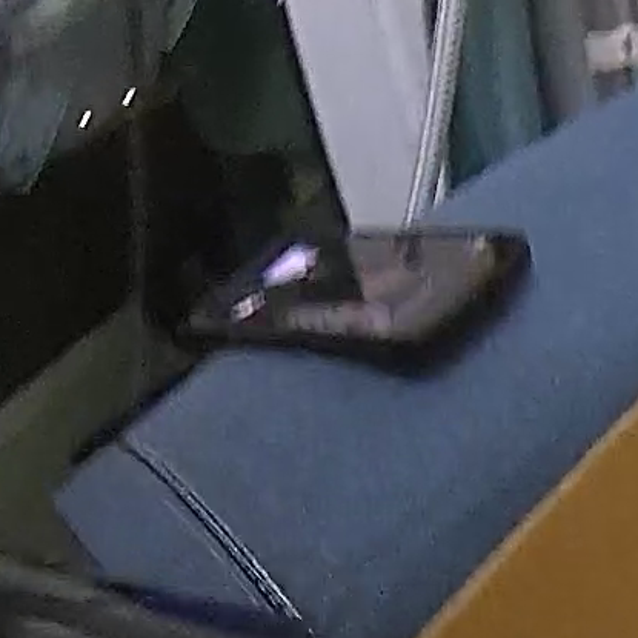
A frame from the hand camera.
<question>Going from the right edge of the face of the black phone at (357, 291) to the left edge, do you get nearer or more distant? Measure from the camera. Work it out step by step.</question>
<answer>Normal (right, down, forward): [-0.38, -0.83, -0.41]
Result: more distant</answer>
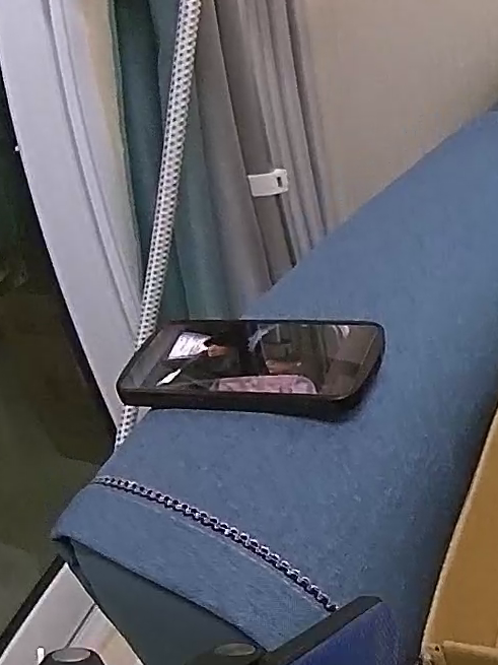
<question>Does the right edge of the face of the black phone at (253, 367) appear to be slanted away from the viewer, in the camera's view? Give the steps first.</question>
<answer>Normal (right, down, forward): [-0.22, -0.83, -0.51]
Result: no</answer>
